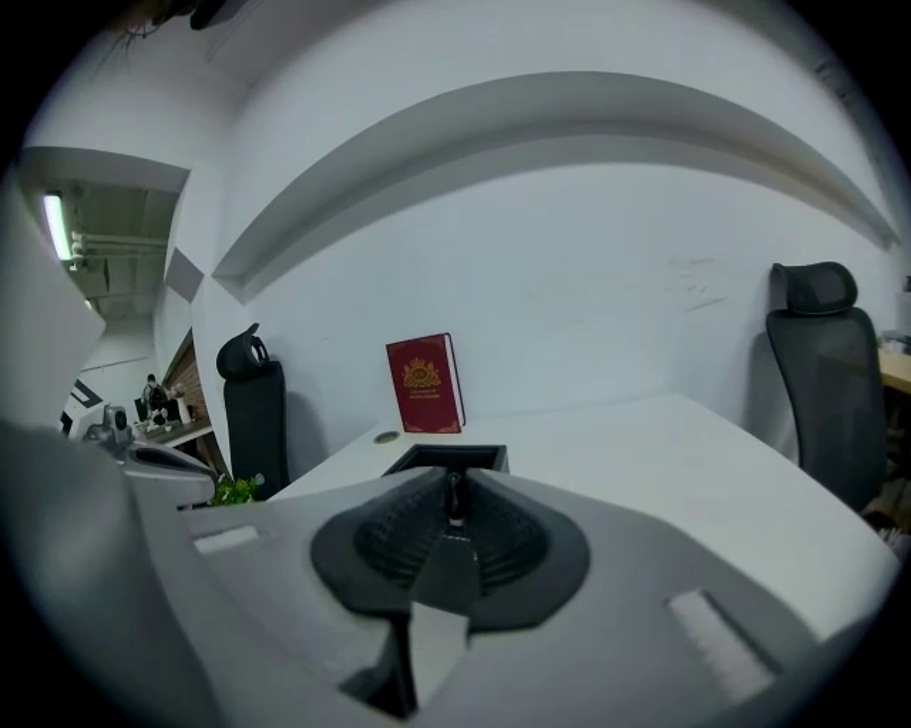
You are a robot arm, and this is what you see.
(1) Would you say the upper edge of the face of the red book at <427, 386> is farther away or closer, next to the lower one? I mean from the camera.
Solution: Closer.
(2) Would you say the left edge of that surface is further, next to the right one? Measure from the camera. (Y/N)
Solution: Y
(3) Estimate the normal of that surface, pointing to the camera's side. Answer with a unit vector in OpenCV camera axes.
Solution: [-0.37, 0.16, -0.92]
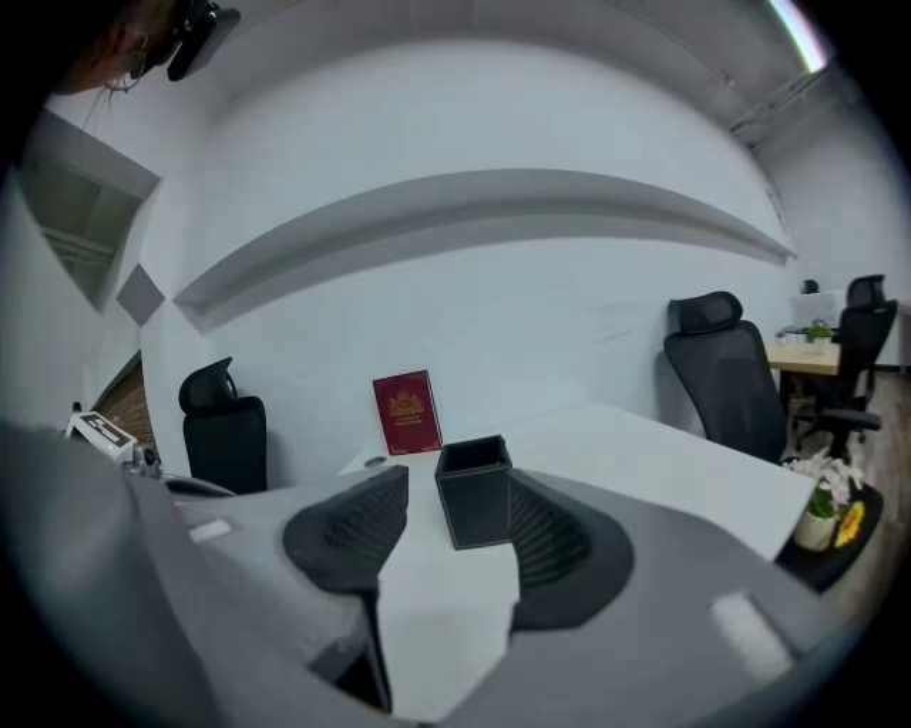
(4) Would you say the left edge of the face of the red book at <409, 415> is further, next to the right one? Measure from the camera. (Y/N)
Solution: Y
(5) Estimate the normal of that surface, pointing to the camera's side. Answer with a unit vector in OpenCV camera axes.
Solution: [-0.09, 0.02, -1.00]
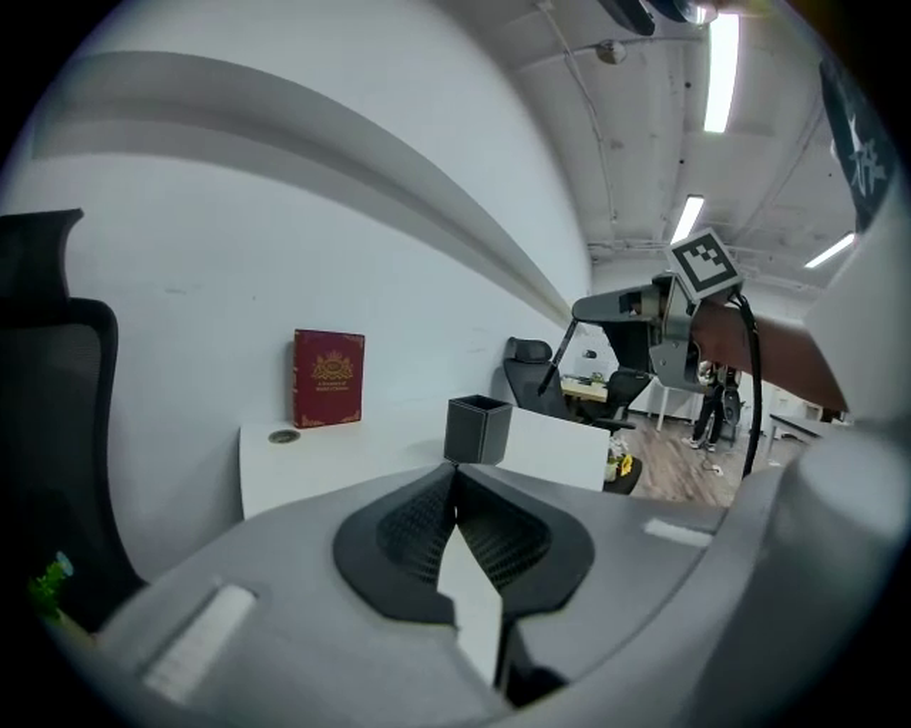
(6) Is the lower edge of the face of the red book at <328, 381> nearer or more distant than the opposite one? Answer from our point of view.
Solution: More distant.
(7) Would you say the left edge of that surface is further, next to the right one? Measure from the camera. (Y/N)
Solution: N
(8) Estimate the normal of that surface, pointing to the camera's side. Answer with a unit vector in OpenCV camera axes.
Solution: [0.71, 0.10, -0.70]
